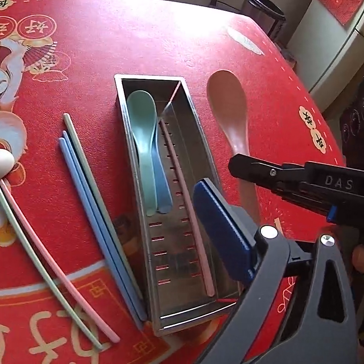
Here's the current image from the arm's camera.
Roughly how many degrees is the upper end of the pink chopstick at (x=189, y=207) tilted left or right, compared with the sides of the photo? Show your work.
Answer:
Ends: upper (x=160, y=118); lower (x=211, y=296)
Result: 16 deg left.
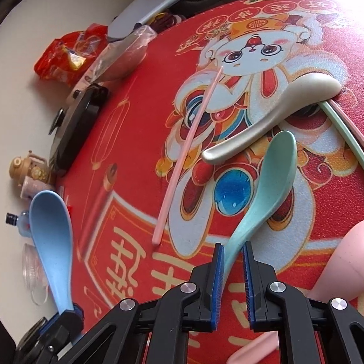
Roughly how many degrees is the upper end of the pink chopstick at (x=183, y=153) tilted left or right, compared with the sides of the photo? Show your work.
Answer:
Ends: upper (x=221, y=66); lower (x=154, y=245)
Result: 21 deg right.
